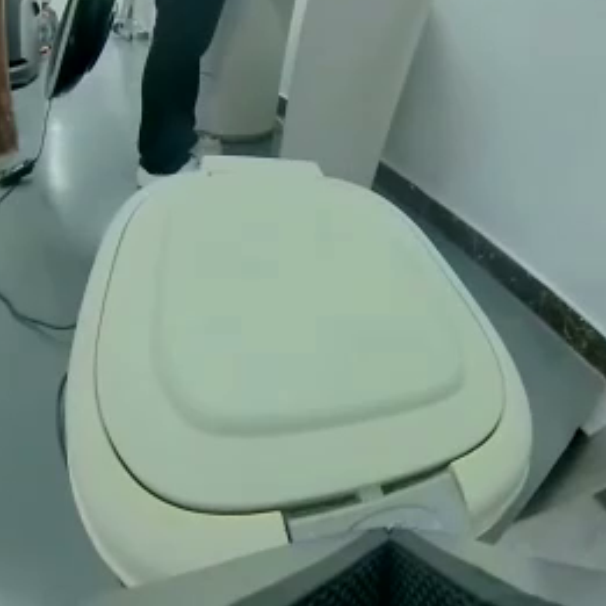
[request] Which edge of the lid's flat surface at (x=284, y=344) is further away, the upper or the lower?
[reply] The upper edge
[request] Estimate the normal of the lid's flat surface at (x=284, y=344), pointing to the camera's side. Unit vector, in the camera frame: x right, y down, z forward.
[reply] (0.08, -0.74, -0.67)
